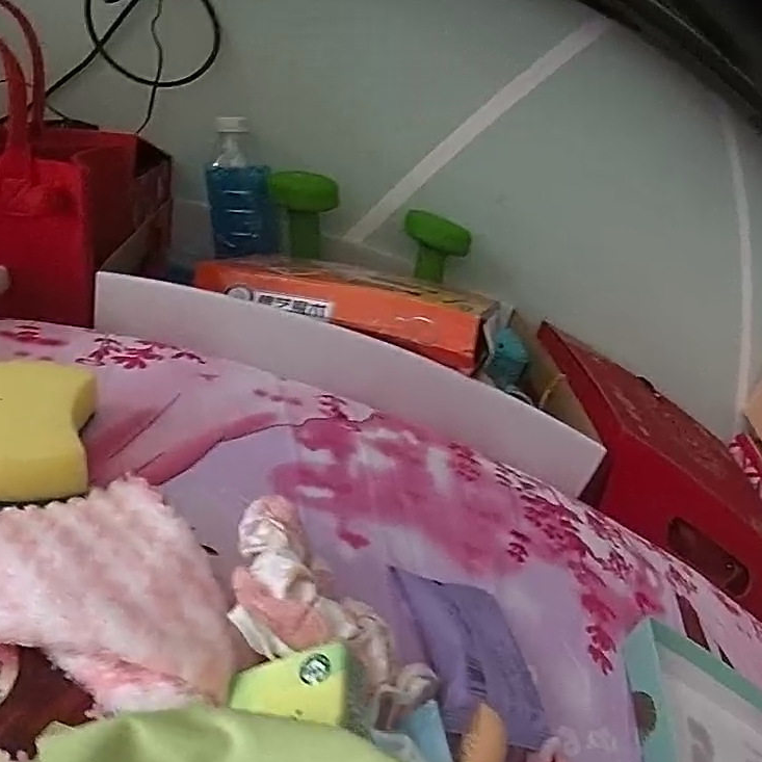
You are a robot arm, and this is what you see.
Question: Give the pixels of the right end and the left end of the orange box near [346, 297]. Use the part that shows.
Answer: [490, 344] and [196, 268]

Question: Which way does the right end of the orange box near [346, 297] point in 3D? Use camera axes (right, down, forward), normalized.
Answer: [0.92, 0.27, -0.27]

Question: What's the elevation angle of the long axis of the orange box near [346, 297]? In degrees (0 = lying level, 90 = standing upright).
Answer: 12°

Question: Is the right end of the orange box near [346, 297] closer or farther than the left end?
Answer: closer

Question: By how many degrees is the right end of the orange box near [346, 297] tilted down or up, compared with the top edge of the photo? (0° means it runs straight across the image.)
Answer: down by 15°

